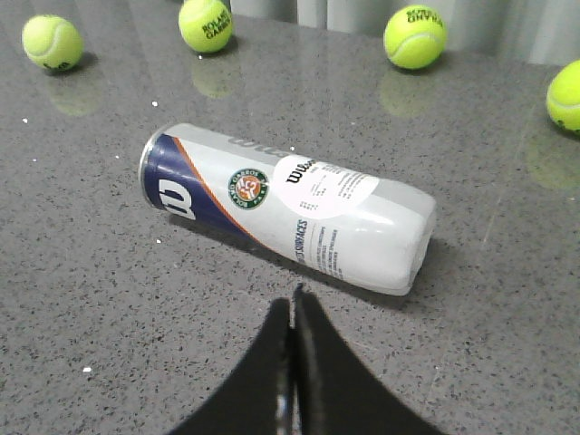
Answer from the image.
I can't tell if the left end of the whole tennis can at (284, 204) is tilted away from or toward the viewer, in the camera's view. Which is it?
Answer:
Away.
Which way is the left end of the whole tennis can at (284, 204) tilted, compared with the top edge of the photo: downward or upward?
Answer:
Up.
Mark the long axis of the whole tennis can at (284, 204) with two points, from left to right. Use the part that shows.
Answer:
(142, 155) and (425, 253)
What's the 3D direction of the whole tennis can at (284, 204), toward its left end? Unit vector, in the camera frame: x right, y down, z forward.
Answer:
(-0.88, -0.32, 0.35)
